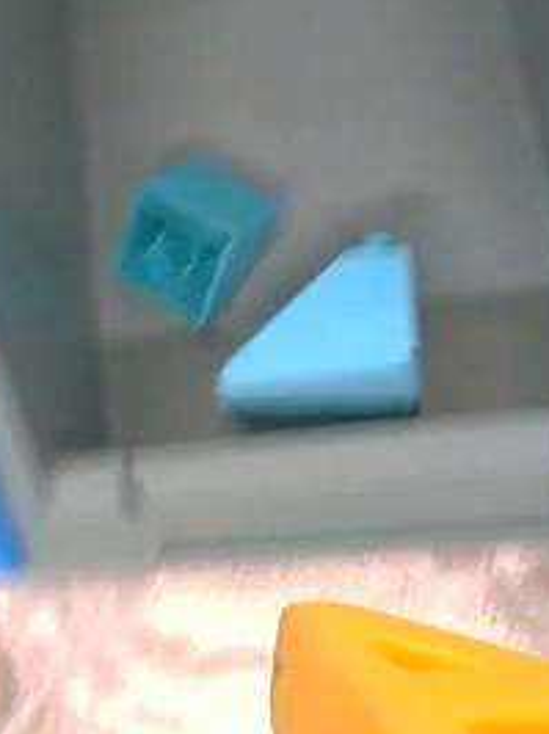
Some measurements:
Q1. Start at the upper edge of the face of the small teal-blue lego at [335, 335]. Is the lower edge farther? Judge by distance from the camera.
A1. no

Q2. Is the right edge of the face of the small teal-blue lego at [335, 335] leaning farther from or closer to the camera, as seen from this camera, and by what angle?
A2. closer by 2°

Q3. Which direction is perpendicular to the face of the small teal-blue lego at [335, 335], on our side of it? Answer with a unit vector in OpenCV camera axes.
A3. x=-0.08, y=-0.21, z=-0.98

